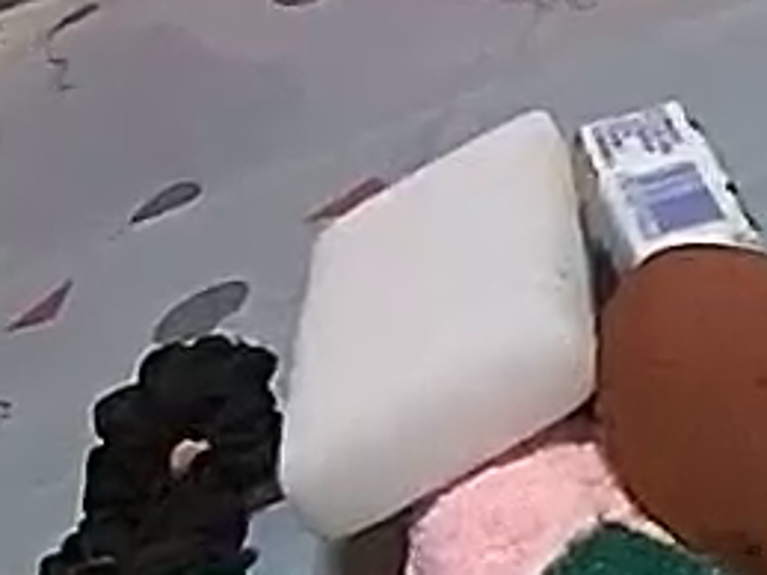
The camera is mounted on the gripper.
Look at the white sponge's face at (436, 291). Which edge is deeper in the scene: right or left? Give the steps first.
Normal (right, down, forward): x=-0.48, y=-0.78, z=-0.39
Result: Left
